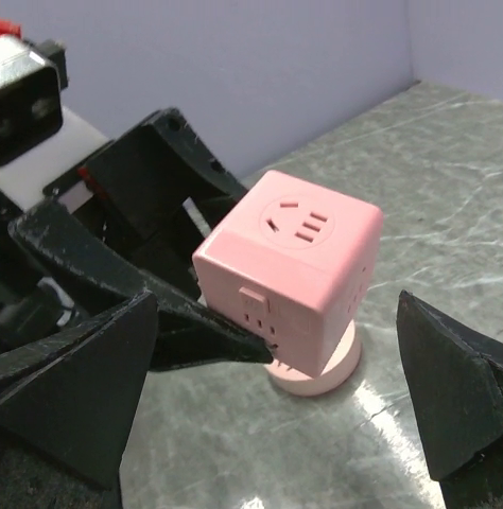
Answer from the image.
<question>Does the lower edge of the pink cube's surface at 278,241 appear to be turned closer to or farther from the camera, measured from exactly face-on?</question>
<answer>closer</answer>
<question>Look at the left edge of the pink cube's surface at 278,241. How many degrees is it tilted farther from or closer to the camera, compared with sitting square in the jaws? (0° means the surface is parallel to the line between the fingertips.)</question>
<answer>farther by 2 degrees</answer>
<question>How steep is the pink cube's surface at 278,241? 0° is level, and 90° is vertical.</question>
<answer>19 degrees</answer>
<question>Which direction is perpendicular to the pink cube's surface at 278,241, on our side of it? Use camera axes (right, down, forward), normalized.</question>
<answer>x=-0.11, y=-0.63, z=-0.77</answer>
